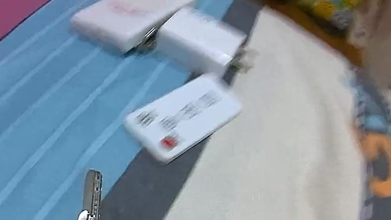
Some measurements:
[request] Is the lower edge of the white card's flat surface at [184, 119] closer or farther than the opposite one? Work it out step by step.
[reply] Normal (right, down, forward): x=0.34, y=-0.63, z=-0.70
Result: Closer
